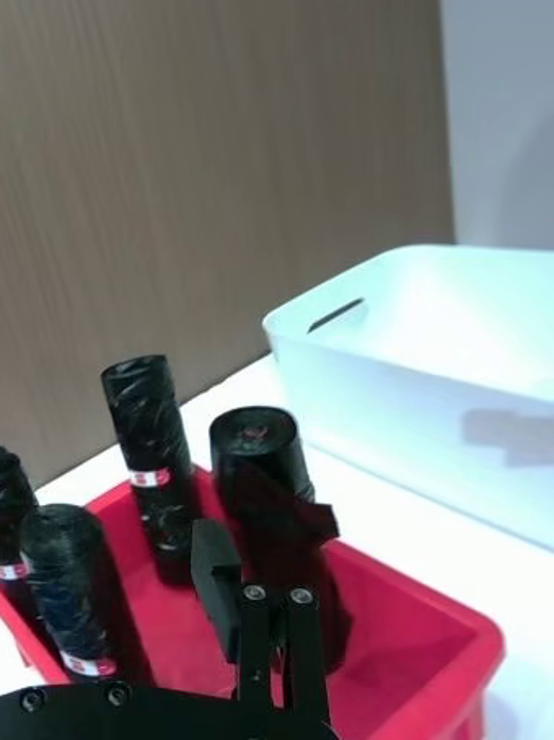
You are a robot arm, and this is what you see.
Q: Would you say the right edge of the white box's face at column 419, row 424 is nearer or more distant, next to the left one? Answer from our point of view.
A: Nearer
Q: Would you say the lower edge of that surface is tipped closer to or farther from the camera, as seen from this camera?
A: Farther from the camera
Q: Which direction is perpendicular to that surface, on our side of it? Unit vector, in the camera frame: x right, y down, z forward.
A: x=-0.69, y=0.50, z=-0.52
